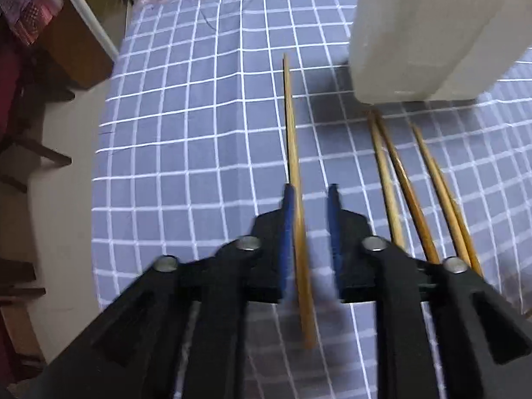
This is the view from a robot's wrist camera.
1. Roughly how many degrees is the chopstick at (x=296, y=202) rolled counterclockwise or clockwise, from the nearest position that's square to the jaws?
7° counterclockwise
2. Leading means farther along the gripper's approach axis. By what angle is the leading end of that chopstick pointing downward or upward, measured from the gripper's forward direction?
50° upward
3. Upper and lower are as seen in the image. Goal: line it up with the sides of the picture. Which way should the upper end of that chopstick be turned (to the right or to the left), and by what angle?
turn it 5° to the right
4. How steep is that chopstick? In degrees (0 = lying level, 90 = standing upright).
0°
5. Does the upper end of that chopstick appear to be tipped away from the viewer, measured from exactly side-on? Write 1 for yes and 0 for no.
1
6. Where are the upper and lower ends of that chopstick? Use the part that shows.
(x=286, y=53) and (x=311, y=348)
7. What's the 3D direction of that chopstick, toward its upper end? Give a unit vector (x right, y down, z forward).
[-0.05, -0.99, 0.16]
